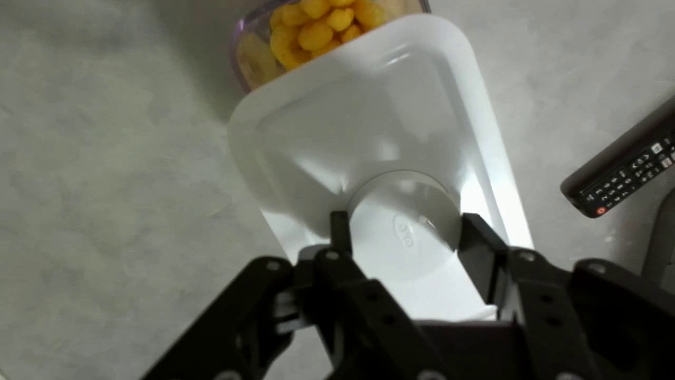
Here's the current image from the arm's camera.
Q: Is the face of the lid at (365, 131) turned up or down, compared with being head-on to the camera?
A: down
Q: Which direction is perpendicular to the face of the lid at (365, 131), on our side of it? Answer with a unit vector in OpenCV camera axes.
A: x=-0.02, y=0.40, z=-0.92
